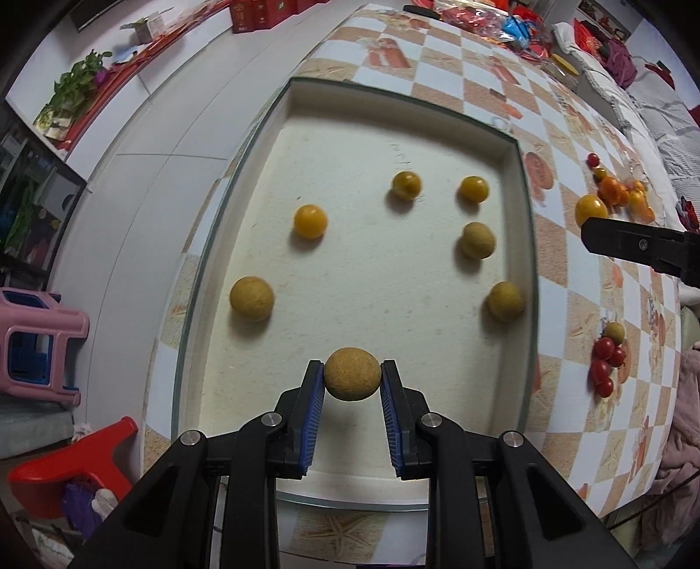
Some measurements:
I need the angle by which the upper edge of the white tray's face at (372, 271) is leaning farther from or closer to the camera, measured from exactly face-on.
Farther by 16 degrees.
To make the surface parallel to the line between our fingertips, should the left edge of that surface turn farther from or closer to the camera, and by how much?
Turn it farther from the camera by 5 degrees.
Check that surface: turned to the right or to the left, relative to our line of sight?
Right.
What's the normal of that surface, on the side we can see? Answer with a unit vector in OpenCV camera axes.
[0.09, -0.23, -0.97]
